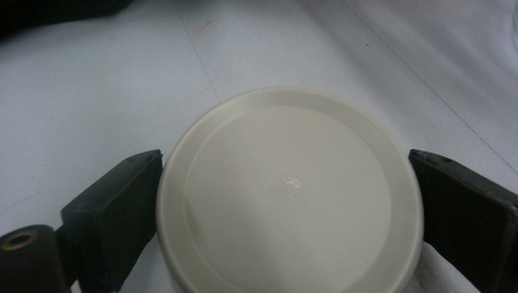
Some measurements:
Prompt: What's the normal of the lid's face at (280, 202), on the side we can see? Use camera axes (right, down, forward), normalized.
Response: [-0.03, -0.48, -0.87]

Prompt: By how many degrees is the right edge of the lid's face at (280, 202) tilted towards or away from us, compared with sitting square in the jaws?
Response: towards by 3°

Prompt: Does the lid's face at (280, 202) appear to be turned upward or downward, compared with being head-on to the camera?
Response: up

